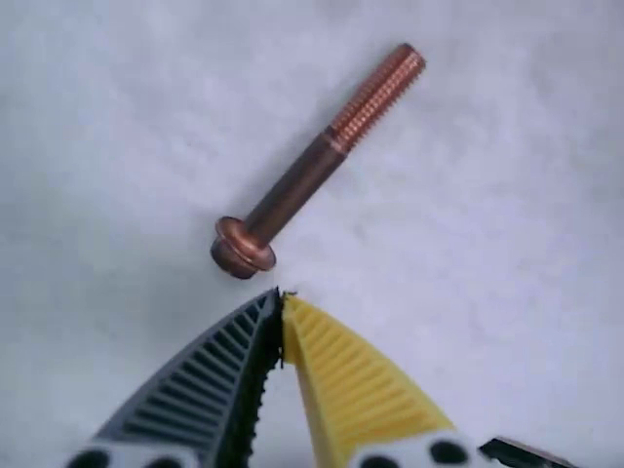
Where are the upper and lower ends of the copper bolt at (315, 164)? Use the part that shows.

(416, 50) and (222, 269)

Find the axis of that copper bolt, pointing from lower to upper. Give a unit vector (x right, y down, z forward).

[0.66, -0.70, -0.28]

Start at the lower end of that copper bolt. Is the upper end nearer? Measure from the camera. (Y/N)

Y

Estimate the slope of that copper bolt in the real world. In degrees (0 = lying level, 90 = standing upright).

2°

